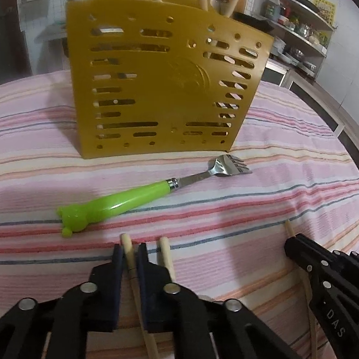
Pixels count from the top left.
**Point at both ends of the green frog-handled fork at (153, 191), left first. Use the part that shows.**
(58, 224) and (247, 158)

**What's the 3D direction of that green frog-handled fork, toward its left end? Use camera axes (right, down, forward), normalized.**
[-0.78, 0.27, -0.56]

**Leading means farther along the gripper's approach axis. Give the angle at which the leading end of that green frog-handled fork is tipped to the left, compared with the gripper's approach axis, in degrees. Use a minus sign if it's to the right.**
-67

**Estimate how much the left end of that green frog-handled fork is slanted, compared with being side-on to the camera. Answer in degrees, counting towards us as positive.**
34

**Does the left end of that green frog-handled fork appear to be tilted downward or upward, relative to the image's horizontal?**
down

